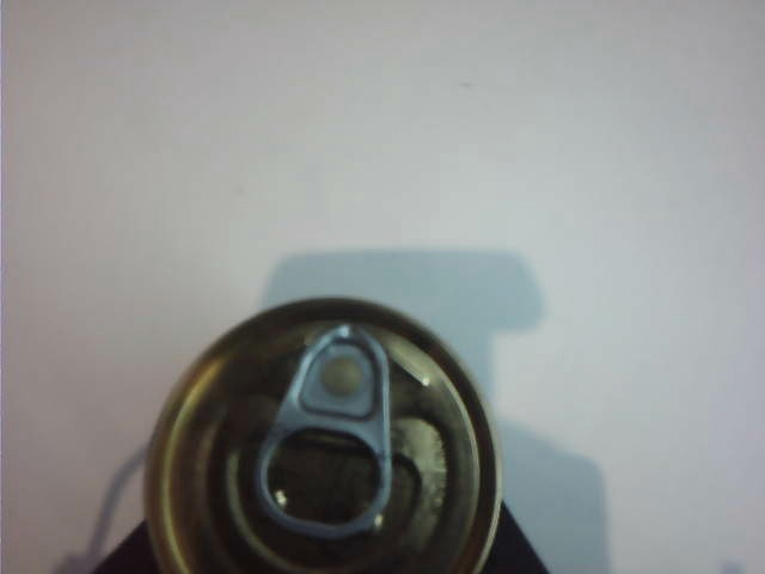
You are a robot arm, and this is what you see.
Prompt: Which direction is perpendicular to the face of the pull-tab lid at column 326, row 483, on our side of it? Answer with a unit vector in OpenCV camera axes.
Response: x=-0.05, y=-0.29, z=-0.96

